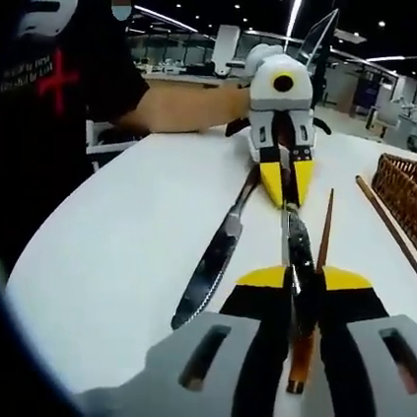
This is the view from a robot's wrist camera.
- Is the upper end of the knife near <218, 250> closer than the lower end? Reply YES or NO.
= NO
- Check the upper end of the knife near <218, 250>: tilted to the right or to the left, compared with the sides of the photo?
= To the right
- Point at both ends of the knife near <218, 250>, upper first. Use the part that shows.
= <260, 167> and <182, 334>
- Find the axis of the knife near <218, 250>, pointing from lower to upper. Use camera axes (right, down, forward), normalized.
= x=0.41, y=-0.56, z=0.72
